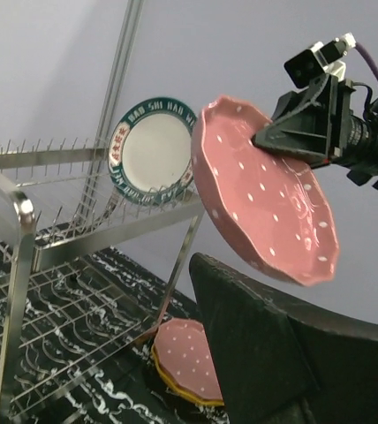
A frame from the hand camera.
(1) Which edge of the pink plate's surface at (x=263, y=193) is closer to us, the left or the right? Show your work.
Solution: Normal (right, down, forward): (0.68, -0.38, -0.62)
Result: Left.
